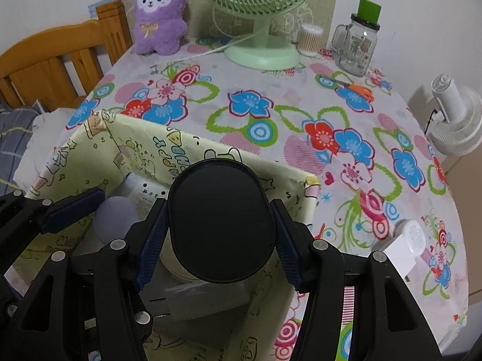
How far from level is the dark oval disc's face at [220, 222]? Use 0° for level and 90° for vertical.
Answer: 4°
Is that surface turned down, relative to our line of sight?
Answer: no
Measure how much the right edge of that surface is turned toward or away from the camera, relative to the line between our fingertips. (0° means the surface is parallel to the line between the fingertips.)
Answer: 6° toward the camera
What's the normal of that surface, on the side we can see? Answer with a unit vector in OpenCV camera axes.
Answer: x=-0.01, y=-0.51, z=-0.86
